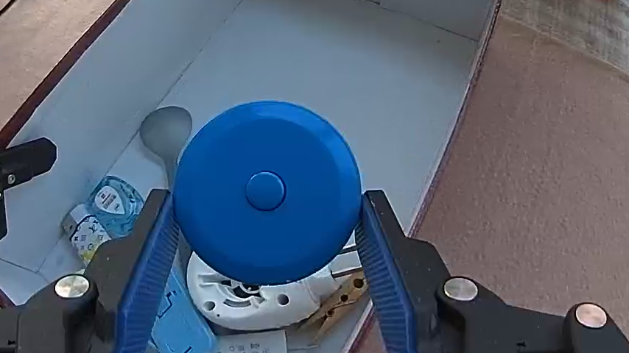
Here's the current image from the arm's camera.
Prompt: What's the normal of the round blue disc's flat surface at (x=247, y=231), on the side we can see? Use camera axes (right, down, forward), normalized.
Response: x=0.07, y=-0.09, z=-0.99

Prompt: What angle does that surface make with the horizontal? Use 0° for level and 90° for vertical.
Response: 18 deg

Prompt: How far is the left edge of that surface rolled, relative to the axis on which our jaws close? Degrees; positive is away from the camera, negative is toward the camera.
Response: 2

